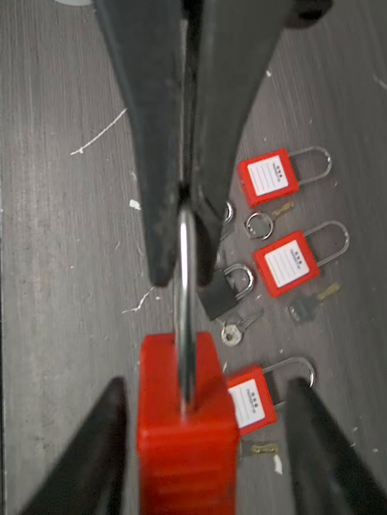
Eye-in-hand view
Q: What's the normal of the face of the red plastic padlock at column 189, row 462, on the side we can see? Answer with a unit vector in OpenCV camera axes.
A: x=0.09, y=0.37, z=-0.92
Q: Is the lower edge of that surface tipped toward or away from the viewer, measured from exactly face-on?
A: away from the viewer
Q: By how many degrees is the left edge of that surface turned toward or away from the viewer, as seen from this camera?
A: 8° toward the viewer
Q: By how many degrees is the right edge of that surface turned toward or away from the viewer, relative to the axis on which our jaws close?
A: 7° away from the viewer
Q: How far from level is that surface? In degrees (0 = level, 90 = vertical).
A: 24°
